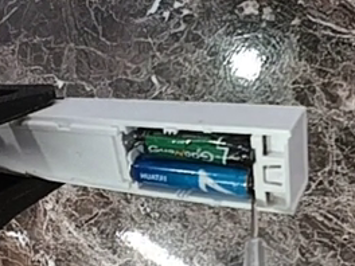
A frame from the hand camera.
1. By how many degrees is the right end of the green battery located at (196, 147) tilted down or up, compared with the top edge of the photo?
5° down
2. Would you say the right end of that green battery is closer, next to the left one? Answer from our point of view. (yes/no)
yes
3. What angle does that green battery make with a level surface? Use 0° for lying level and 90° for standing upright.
1°
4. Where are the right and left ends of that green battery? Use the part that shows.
(252, 152) and (141, 143)
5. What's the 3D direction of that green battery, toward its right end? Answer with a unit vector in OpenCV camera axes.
[0.88, 0.06, -0.48]
